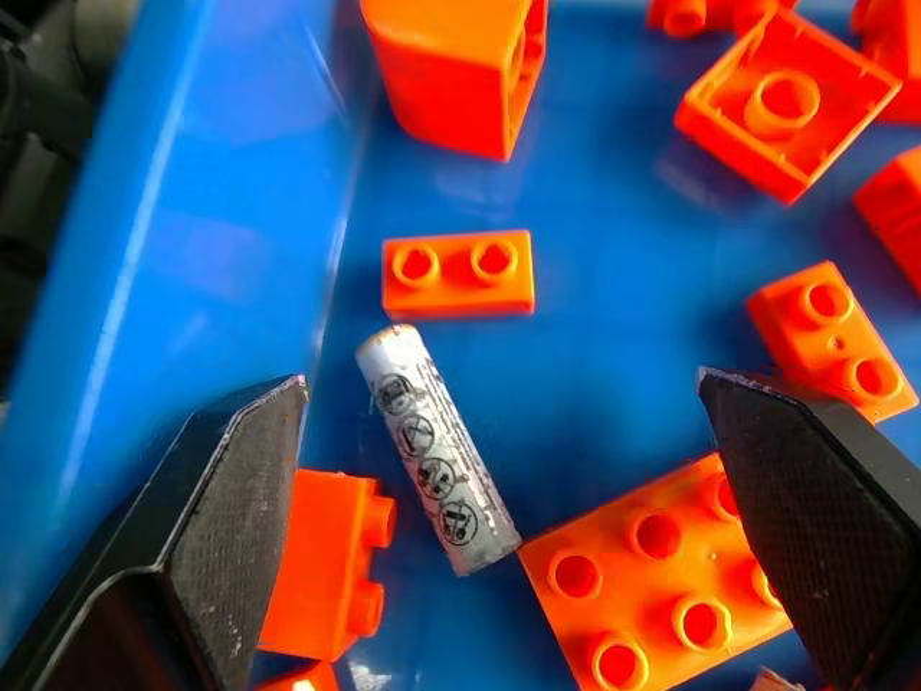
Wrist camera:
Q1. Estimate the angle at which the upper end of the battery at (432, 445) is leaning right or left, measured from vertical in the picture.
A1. 25° left.

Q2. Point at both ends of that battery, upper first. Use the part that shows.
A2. (379, 331) and (489, 564)

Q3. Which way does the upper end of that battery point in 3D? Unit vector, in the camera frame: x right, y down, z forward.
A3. [-0.44, -0.86, 0.25]

